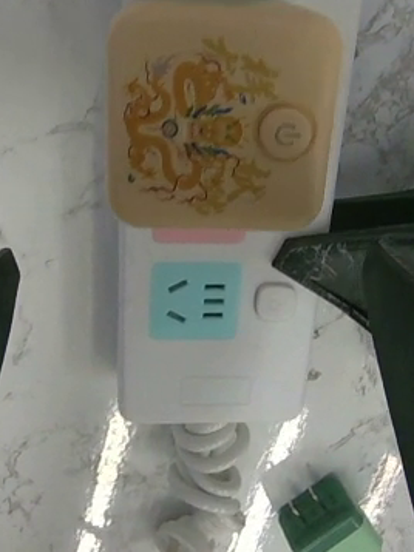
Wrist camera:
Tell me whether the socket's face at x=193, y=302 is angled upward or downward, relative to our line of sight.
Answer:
downward
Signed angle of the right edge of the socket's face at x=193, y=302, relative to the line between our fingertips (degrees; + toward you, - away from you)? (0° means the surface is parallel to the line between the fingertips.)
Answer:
-13
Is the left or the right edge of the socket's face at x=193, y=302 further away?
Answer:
the right edge
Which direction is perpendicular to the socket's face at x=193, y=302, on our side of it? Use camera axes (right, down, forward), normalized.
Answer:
[0.24, 0.49, -0.83]
